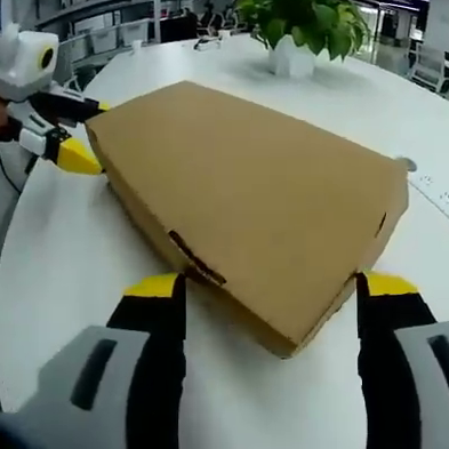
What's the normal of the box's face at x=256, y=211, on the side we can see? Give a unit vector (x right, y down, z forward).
x=-0.10, y=-0.63, z=-0.77
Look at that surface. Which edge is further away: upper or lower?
Upper.
